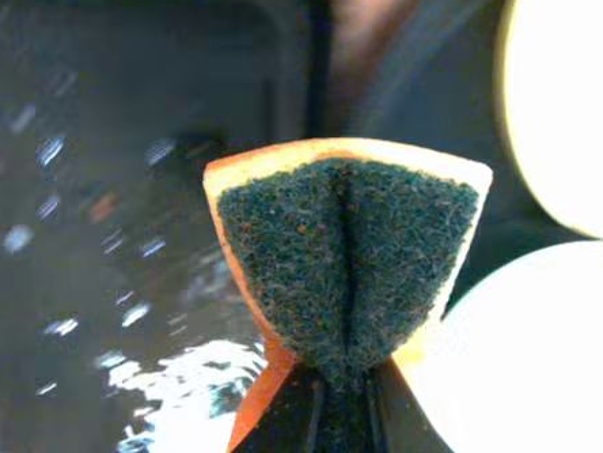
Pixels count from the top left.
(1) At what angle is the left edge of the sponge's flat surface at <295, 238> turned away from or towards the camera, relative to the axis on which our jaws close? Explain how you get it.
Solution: Normal (right, down, forward): [-0.04, 0.05, -1.00]
Line between the fingertips: [1.00, 0.01, -0.09]
Result: Towards the camera by 3 degrees.
